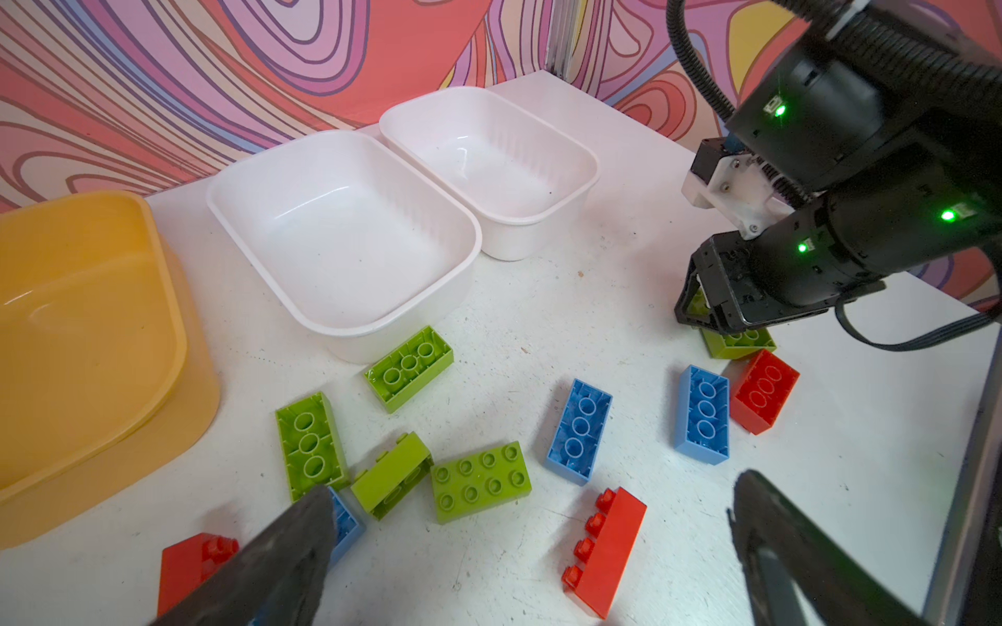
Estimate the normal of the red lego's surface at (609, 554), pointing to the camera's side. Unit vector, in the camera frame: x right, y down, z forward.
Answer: [0.03, -0.60, -0.80]
